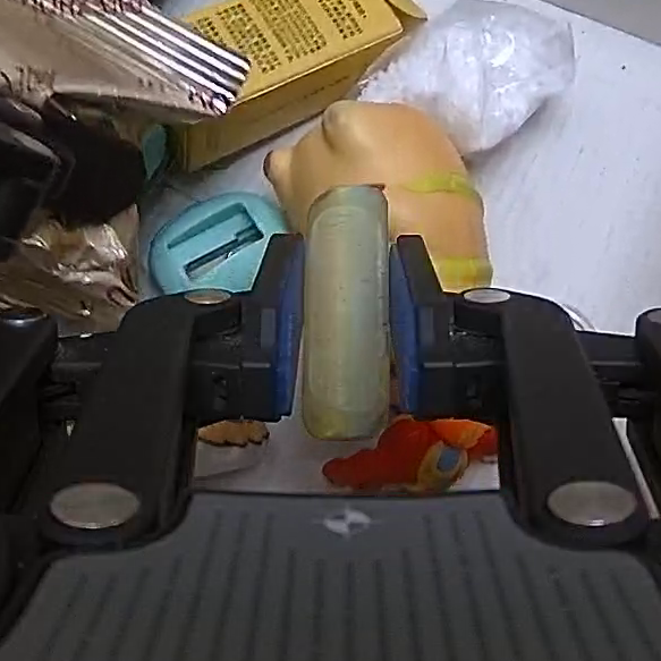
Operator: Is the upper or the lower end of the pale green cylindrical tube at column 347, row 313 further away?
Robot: The upper end
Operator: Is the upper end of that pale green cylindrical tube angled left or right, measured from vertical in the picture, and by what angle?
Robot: 0 degrees
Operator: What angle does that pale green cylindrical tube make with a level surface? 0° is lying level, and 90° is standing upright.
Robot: 0 degrees
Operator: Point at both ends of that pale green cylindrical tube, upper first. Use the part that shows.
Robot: column 347, row 186 and column 347, row 439
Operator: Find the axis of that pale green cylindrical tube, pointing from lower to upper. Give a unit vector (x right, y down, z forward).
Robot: (0.01, -0.96, 0.29)
